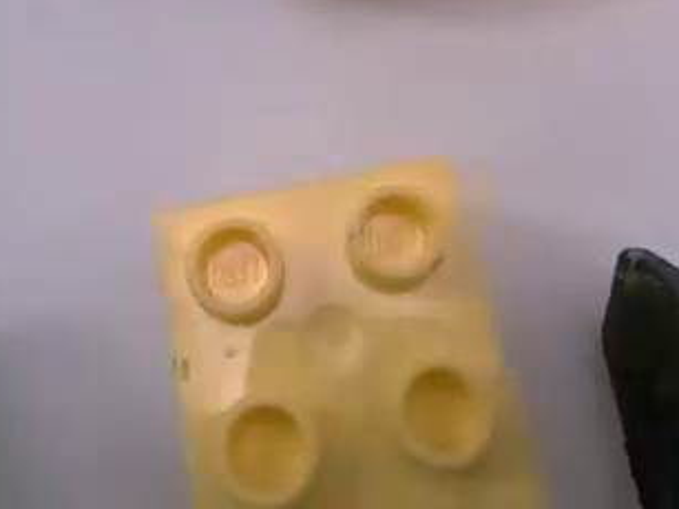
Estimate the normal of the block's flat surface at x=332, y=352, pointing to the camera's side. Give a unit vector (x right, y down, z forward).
x=0.12, y=-0.16, z=-0.98
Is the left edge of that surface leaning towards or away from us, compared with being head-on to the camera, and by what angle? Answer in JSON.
{"direction": "towards", "degrees": 6}
